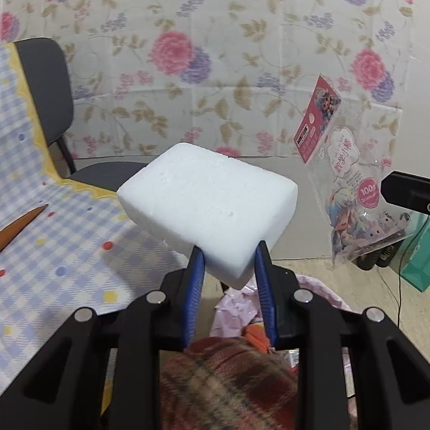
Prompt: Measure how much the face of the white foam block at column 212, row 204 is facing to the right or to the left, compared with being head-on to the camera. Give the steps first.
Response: Normal (right, down, forward): x=-0.13, y=-0.64, z=-0.76
Result: 10° left.

